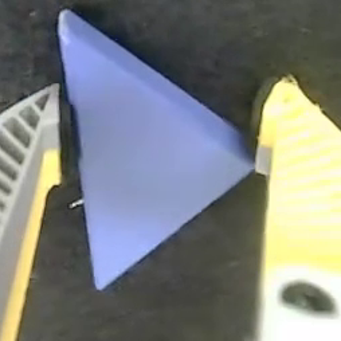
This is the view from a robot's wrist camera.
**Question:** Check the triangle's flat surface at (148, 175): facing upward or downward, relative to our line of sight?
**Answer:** Down.

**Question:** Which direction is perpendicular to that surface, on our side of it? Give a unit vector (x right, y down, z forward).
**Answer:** (0.02, 0.62, -0.79)

